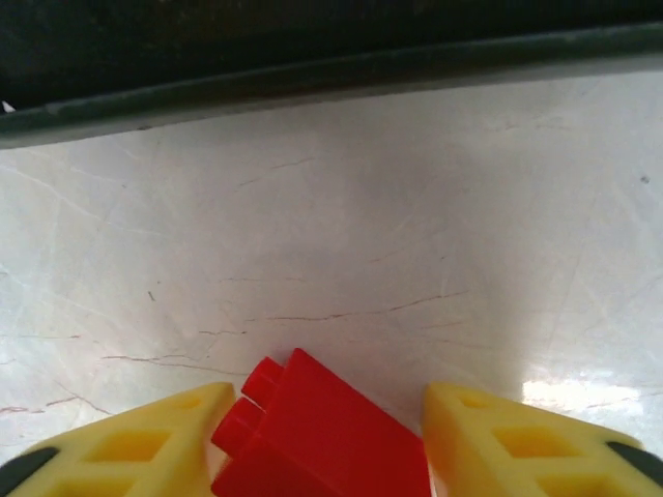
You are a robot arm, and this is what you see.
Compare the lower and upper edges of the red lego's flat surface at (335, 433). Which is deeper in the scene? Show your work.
Normal (right, down, forward): [0.57, -0.77, -0.28]
Result: The upper edge
